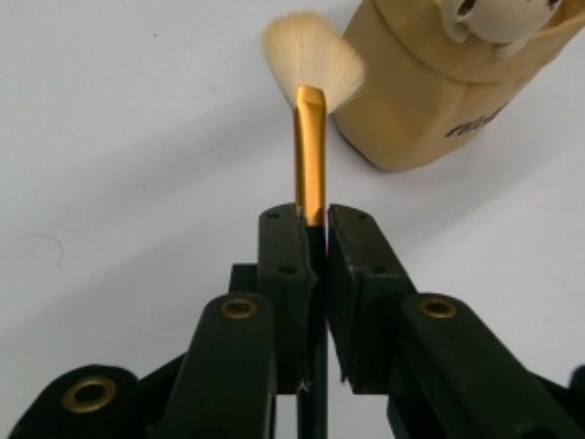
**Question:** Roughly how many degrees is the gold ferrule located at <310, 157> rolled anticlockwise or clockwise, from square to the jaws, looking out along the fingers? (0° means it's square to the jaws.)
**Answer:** anticlockwise by 1°

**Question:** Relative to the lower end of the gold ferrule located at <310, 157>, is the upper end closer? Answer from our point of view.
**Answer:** no

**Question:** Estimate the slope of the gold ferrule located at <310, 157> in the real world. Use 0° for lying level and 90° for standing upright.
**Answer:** 15°

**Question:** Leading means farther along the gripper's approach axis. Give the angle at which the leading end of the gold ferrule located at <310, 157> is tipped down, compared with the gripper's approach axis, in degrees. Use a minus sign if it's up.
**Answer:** -68

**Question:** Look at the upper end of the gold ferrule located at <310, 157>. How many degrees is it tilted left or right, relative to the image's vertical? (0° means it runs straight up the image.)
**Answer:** left by 2°

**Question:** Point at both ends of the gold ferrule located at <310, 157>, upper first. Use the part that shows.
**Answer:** <308, 85> and <312, 225>

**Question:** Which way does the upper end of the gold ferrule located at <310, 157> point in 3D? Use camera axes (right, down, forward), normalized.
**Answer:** [-0.02, -0.99, 0.13]

